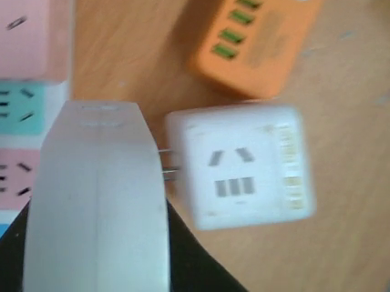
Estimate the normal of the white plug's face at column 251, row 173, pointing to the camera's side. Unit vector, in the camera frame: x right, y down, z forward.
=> (0.20, 0.13, -0.97)
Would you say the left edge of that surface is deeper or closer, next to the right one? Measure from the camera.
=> Closer
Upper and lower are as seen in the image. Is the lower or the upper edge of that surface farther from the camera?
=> Lower
